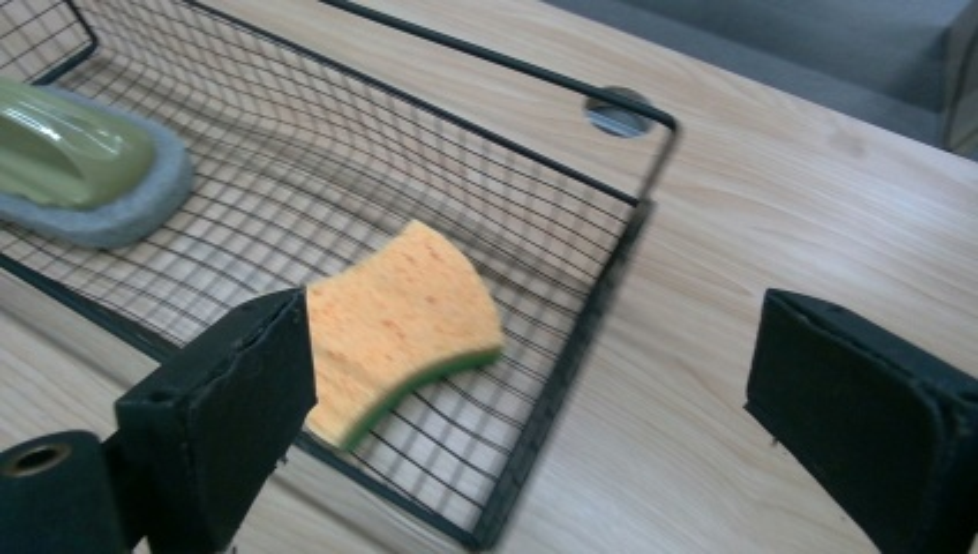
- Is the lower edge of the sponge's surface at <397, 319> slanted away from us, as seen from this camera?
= no
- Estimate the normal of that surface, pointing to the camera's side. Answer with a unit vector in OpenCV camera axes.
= x=0.09, y=-0.48, z=-0.87
